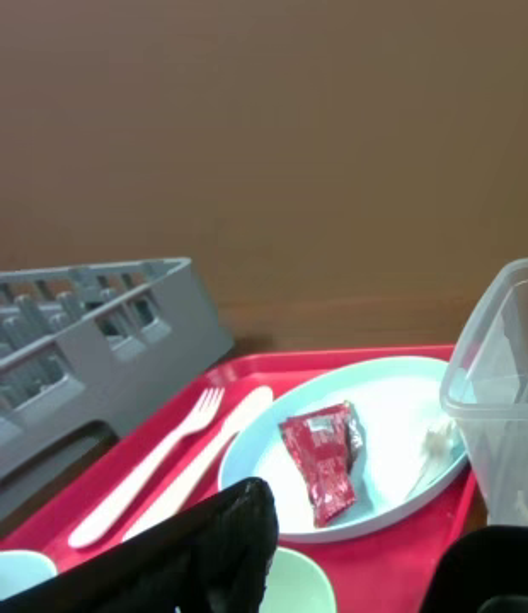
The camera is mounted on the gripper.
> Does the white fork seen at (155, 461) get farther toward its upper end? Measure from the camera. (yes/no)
Yes.
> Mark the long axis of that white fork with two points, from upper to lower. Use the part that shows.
(223, 390) and (72, 546)
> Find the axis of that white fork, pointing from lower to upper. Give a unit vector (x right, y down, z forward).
(0.46, -0.46, 0.76)
